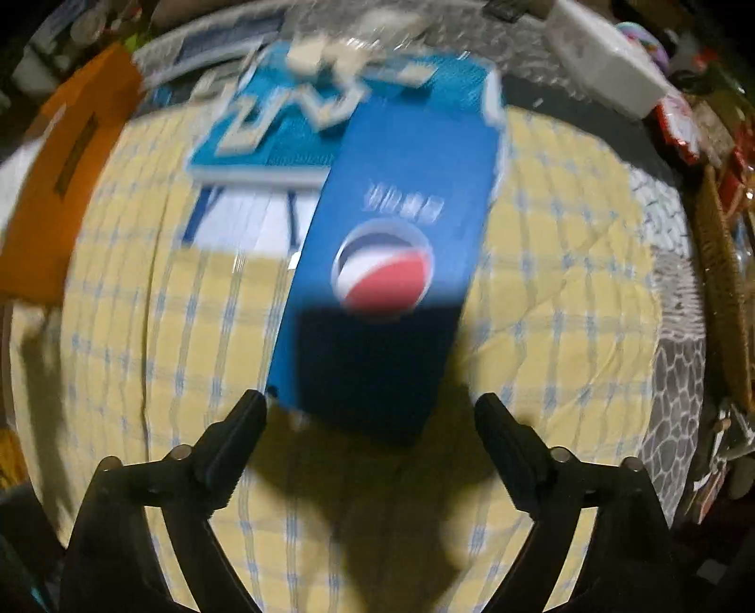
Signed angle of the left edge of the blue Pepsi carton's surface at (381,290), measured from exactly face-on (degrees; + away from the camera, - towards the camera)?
5
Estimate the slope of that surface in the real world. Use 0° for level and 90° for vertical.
12 degrees
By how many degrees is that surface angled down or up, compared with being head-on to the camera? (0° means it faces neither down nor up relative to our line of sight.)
4 degrees up
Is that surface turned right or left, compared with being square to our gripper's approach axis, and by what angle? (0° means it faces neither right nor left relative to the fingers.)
8 degrees left
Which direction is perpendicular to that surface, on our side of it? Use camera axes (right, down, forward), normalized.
(-0.11, -0.02, -0.99)
